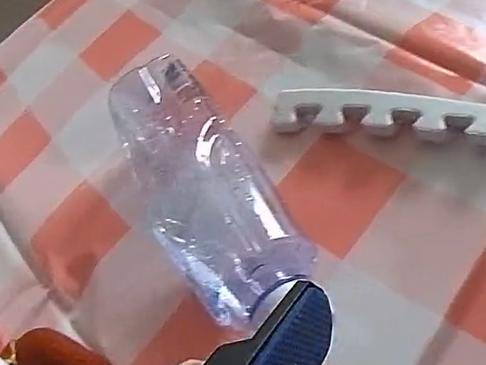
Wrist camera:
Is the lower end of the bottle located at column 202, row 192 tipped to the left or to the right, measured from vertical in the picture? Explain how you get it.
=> Ends: lower column 275, row 313; upper column 143, row 64
Result: Right.
